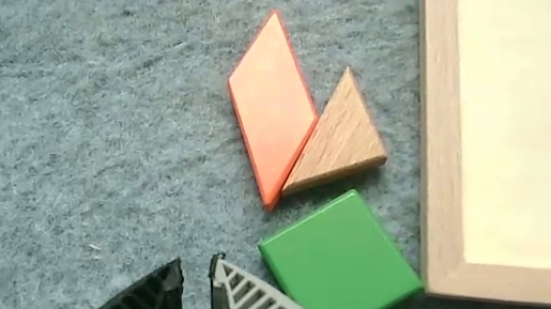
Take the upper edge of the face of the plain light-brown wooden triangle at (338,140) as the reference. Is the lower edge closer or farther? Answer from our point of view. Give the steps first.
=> Normal (right, down, forward): [-0.07, -0.38, -0.92]
Result: closer
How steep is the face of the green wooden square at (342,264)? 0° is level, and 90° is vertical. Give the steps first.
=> Normal (right, down, forward): [-0.06, -0.39, -0.92]
Up: [-0.07, -0.39, -0.92]
Result: 1°
